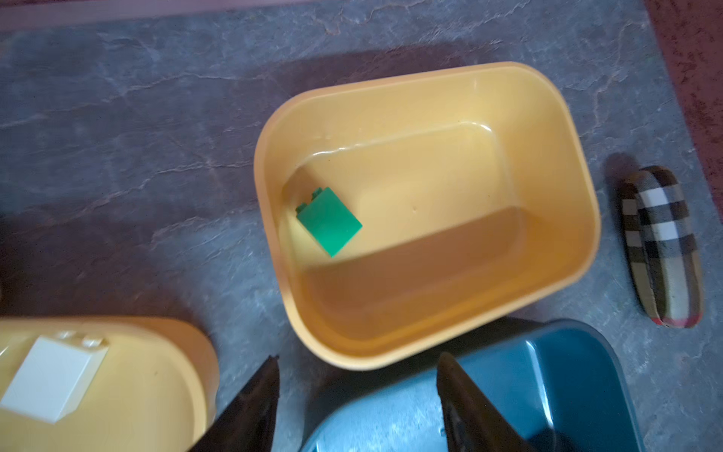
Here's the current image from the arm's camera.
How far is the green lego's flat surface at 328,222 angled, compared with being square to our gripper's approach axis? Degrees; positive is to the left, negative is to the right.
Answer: -13
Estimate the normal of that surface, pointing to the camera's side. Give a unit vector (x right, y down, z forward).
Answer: (0.20, -0.11, -0.97)
